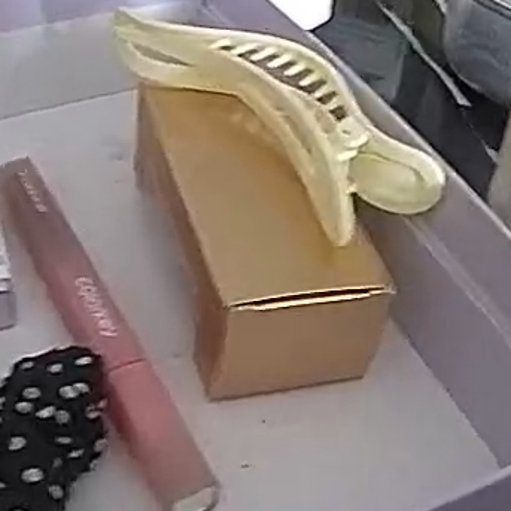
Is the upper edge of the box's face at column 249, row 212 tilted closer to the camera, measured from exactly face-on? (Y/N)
N
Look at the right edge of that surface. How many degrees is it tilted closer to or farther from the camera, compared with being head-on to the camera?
farther by 8 degrees
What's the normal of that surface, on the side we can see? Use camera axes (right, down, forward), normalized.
(0.10, -0.72, -0.69)
